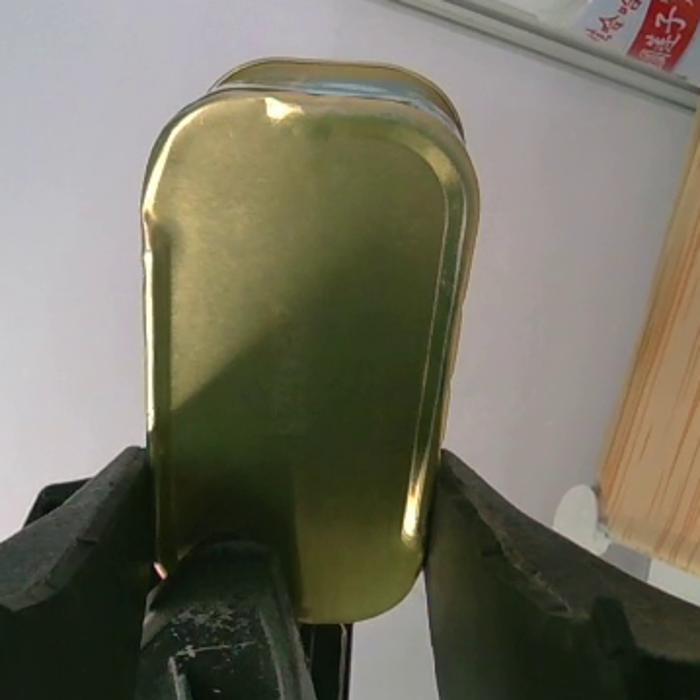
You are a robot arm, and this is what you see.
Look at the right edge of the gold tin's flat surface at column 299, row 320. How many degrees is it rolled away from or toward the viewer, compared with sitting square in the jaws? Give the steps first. Normal (right, down, forward): (0.00, 0.32, -0.95)
Line between the fingertips: (1.00, 0.00, 0.08)
Result: 4 degrees toward the viewer.
